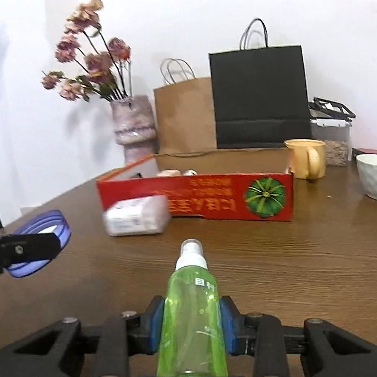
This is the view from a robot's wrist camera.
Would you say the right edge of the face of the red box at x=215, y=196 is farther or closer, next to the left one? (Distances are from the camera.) Closer
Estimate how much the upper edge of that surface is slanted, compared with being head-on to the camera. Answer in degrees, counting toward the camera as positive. 23
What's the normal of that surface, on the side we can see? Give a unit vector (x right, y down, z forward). (-0.33, 0.35, -0.88)
